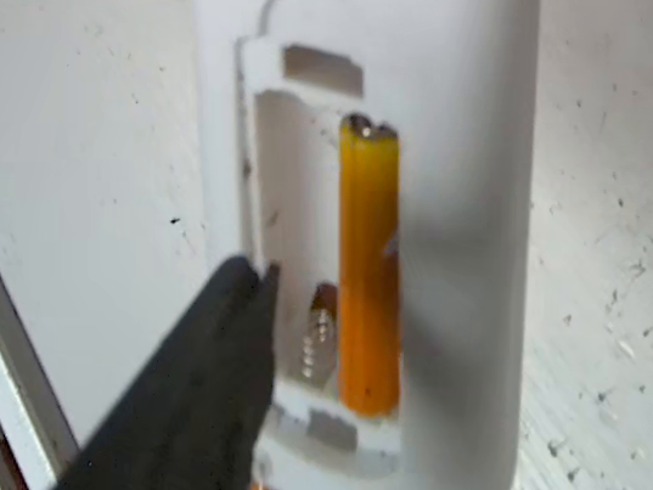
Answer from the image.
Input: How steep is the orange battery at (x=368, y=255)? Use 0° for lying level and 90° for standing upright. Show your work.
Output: Ends: upper (x=369, y=113); lower (x=368, y=417)
Axis, lower to upper (right, down, forward): (-0.04, -0.80, -0.60)
Up: (-0.39, 0.15, -0.91)
Result: 26°
